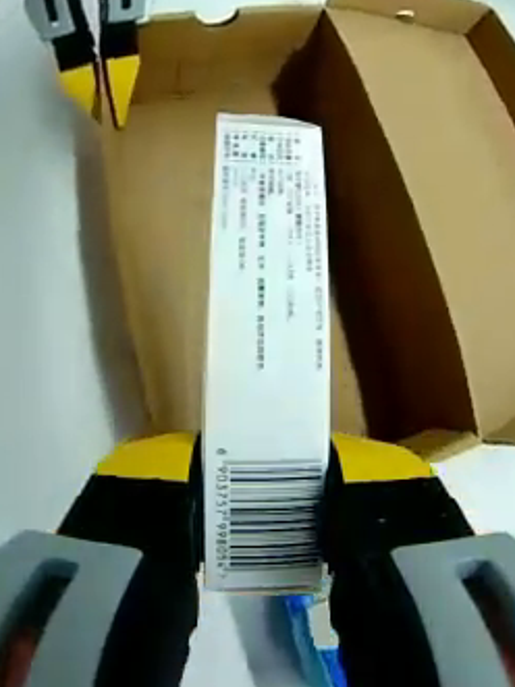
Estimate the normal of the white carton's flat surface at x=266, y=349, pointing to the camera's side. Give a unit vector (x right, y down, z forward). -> (0.09, -0.06, -0.99)
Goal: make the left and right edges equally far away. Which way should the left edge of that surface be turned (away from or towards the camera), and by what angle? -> Turn it 6° away from the camera
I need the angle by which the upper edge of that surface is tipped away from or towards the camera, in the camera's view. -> 3° away from the camera
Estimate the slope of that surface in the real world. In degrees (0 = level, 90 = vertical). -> 5°
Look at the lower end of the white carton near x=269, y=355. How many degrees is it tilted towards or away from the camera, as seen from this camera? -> 3° towards the camera
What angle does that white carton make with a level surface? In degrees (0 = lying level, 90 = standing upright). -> 3°
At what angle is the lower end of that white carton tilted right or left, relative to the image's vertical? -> 1° left
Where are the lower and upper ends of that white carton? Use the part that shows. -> x=264, y=592 and x=270, y=114
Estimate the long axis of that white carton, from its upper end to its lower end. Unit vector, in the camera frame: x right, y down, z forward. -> (-0.01, 1.00, -0.06)
